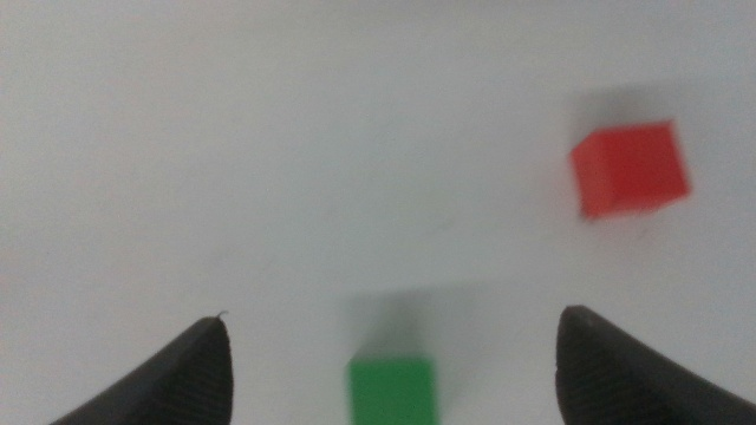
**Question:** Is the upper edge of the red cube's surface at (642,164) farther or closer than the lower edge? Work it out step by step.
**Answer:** Normal (right, down, forward): x=-0.05, y=-0.11, z=-0.99
Result: Farther

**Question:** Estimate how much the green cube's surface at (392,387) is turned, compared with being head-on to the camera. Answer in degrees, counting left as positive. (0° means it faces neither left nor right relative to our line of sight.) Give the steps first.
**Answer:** Normal (right, down, forward): x=-0.05, y=-0.18, z=-0.98
Result: 2

